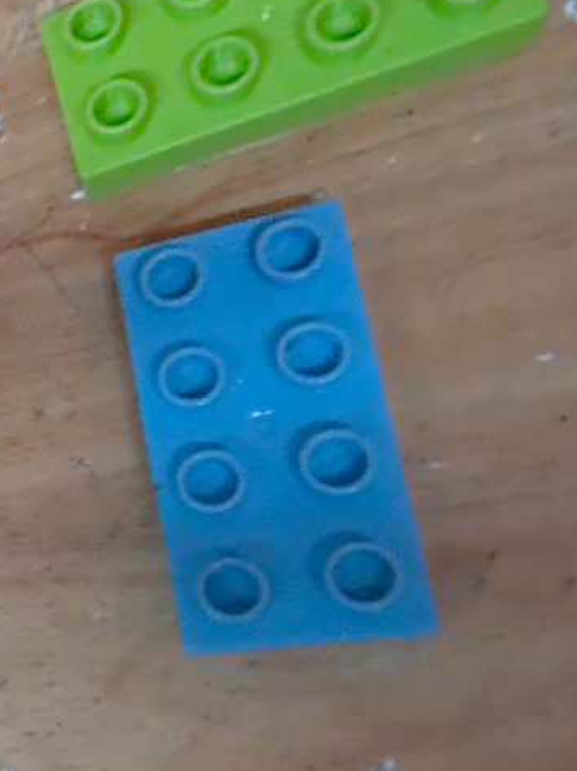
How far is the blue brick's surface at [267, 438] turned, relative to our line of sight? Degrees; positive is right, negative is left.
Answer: -1
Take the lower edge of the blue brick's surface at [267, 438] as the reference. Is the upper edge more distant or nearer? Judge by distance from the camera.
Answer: more distant
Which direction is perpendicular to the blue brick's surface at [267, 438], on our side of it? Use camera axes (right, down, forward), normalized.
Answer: (0.00, -0.26, -0.96)
